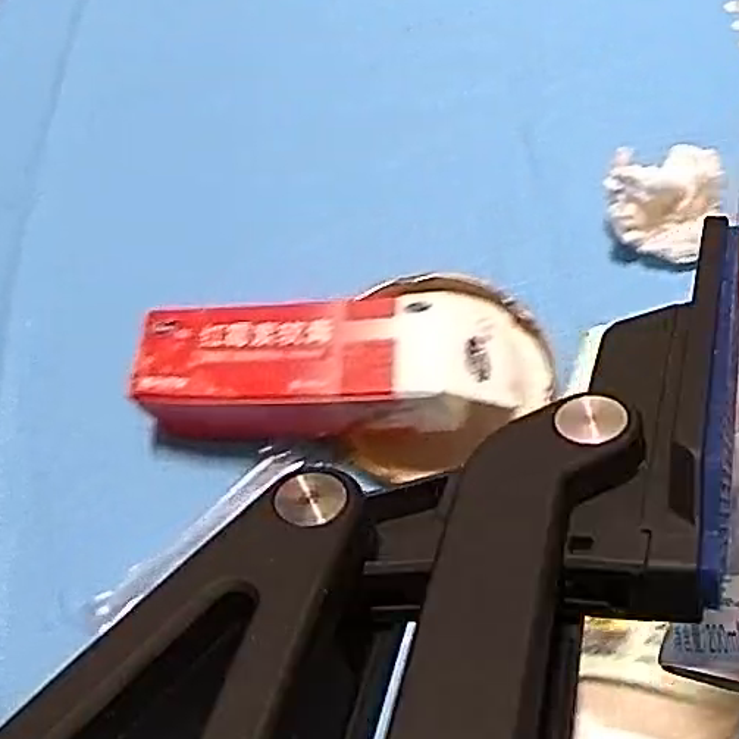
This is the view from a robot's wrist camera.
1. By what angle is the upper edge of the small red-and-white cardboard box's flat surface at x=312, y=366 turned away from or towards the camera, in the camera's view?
28 degrees away
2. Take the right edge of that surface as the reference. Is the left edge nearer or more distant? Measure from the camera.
More distant
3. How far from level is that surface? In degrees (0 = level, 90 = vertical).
9 degrees
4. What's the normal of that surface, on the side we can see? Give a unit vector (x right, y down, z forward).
[-0.32, -0.44, -0.84]
